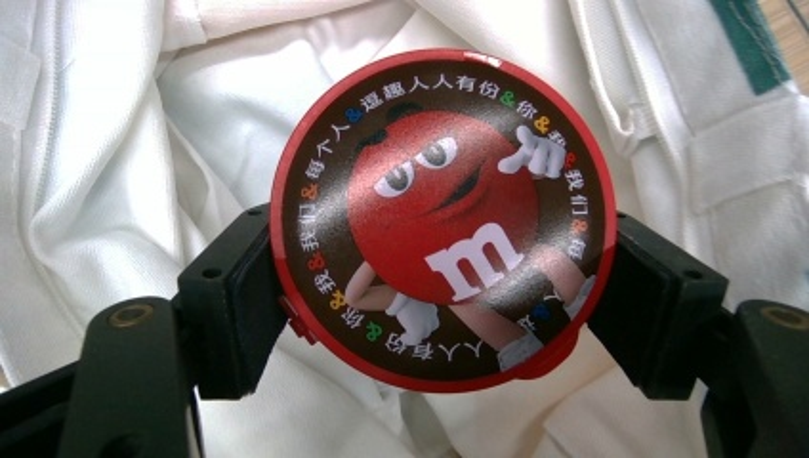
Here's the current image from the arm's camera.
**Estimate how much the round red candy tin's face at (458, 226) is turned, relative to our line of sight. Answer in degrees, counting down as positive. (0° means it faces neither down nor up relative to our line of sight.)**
-2

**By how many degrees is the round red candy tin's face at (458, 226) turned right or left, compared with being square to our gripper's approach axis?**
0 degrees

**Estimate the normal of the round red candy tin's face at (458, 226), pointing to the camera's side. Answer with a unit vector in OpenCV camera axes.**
[0.00, -0.03, -1.00]

